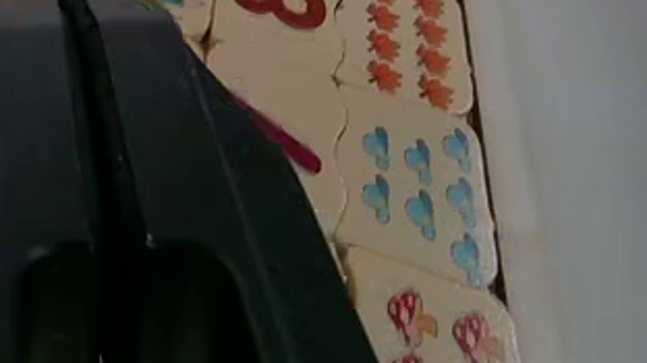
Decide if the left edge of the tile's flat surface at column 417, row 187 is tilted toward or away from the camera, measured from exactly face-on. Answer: Toward
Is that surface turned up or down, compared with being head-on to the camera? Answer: Up
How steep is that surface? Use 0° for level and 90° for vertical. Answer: 2 deg
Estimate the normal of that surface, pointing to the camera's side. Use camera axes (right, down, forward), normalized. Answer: (0.40, -0.48, -0.78)
